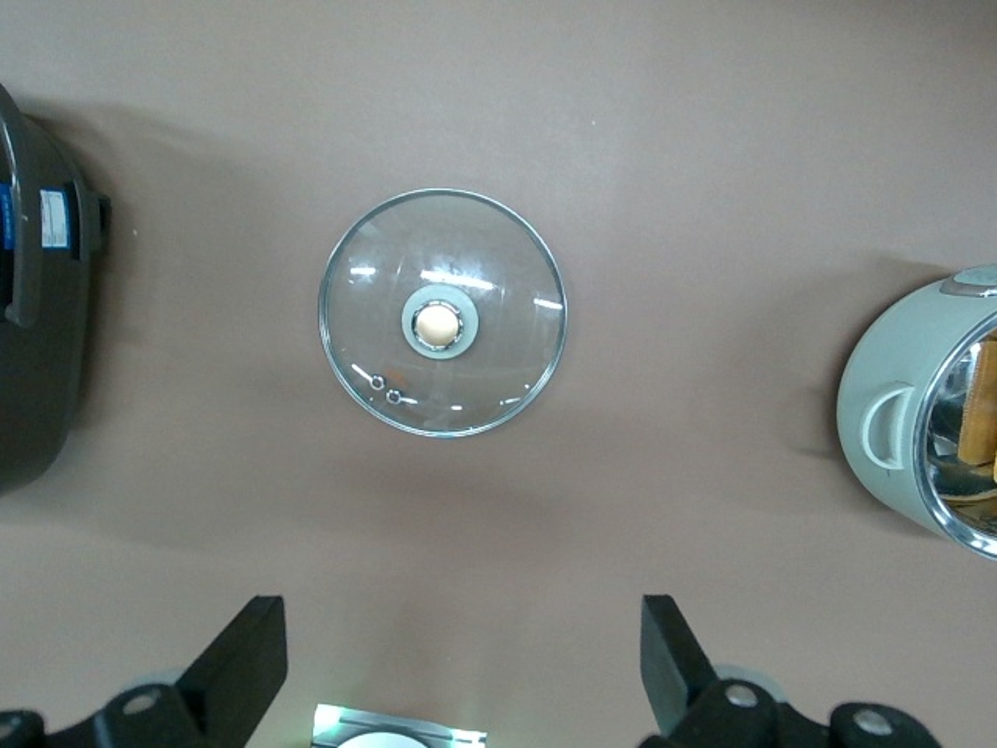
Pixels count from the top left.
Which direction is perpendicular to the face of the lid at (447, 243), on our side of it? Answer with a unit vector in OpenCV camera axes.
[0.01, 0.19, -0.98]
